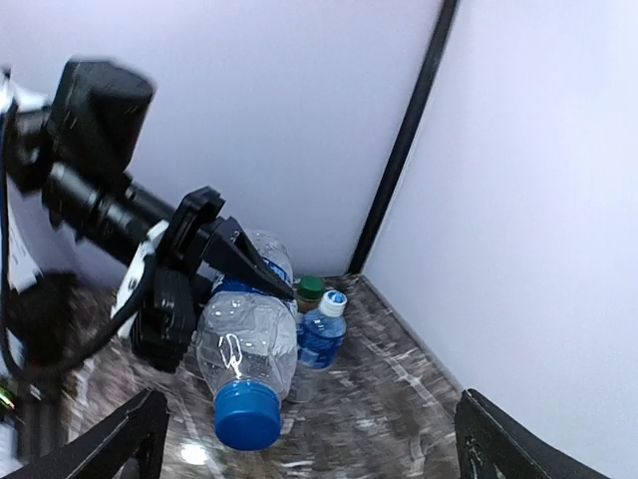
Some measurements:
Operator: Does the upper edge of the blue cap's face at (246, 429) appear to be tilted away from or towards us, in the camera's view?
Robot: towards
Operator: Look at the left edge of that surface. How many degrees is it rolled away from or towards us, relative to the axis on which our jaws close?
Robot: towards by 10 degrees
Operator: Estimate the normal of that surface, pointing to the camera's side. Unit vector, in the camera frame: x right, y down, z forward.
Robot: x=0.19, y=0.23, z=-0.95
